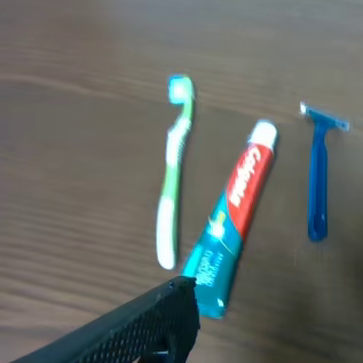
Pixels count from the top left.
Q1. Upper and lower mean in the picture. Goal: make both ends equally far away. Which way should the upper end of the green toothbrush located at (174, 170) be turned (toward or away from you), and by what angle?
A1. turn it toward me by 40 degrees

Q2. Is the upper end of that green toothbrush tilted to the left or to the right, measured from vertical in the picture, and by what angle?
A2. to the right by 8 degrees

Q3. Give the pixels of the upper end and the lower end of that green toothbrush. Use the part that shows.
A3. (188, 76) and (159, 268)

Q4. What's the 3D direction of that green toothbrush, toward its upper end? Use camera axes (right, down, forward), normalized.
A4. [0.09, -0.81, 0.59]

